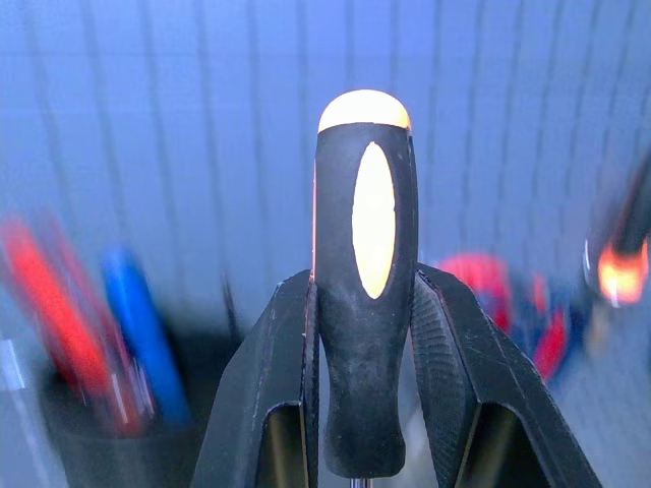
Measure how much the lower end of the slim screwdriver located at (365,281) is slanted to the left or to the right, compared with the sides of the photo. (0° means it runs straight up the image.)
To the left by 2°
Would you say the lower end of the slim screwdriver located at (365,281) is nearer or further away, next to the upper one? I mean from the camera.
Further away
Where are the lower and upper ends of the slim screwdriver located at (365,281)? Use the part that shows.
(358,486) and (372,90)
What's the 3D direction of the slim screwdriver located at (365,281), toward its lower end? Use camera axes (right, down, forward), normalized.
(-0.02, 0.99, 0.12)
